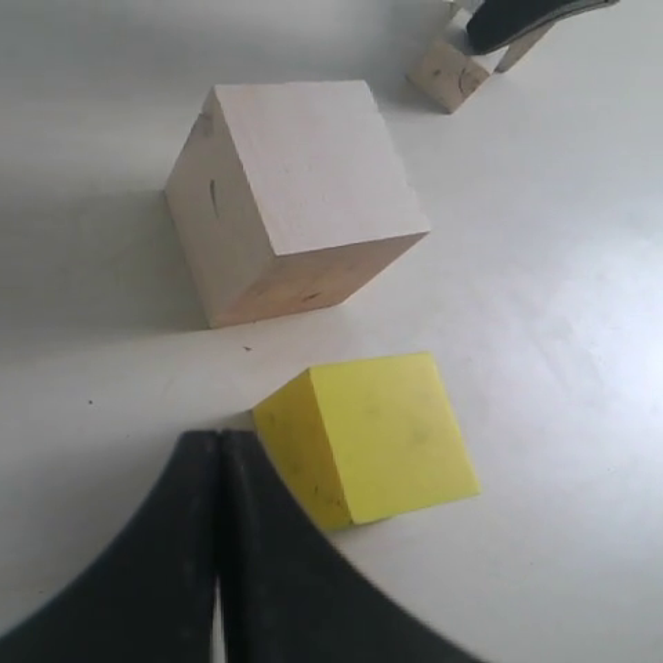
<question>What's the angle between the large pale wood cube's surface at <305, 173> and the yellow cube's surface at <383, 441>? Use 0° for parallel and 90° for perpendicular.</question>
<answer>1°</answer>
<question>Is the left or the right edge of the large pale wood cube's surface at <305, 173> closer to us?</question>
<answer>The left edge</answer>
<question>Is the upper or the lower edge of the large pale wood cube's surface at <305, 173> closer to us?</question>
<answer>The lower edge</answer>
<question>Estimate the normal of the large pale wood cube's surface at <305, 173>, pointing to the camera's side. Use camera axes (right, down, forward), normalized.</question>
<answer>x=0.46, y=-0.36, z=-0.81</answer>
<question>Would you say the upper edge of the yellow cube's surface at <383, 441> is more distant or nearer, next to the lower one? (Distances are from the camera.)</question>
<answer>More distant</answer>
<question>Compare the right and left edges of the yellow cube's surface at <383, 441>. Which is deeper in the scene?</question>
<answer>The right edge</answer>
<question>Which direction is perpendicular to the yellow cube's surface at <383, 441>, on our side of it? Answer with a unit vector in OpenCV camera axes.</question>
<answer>x=0.47, y=-0.37, z=-0.80</answer>
